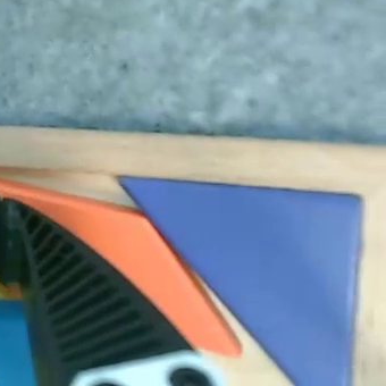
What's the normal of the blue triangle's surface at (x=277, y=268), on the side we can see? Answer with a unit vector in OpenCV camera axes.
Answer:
[-0.02, 0.16, -0.99]
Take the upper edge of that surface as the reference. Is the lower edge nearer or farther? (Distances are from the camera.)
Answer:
Farther.
